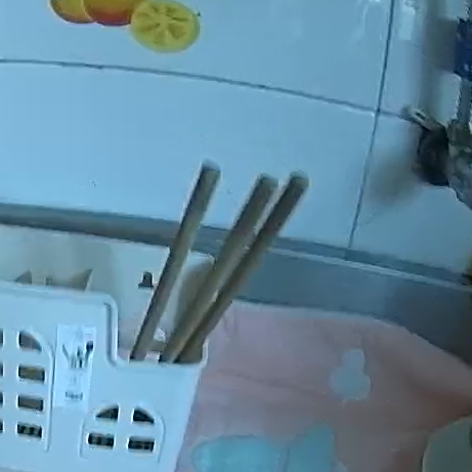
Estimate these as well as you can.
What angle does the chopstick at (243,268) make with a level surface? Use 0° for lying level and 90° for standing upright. 62°.
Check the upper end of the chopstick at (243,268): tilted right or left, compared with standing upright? Right.
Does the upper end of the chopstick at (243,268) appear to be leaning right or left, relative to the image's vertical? Right.
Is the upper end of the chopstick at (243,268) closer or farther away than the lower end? Closer.
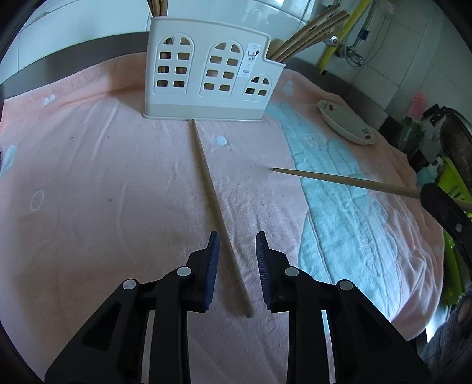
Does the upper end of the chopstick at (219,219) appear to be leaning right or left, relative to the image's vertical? Left.
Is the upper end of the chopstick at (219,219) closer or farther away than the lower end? Farther away.
